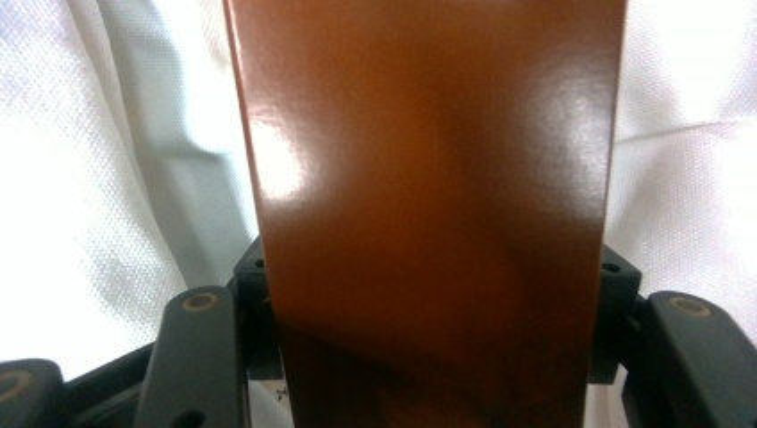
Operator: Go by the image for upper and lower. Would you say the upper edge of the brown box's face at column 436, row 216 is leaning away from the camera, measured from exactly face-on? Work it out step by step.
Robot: Normal (right, down, forward): x=-0.06, y=0.31, z=-0.95
Result: No
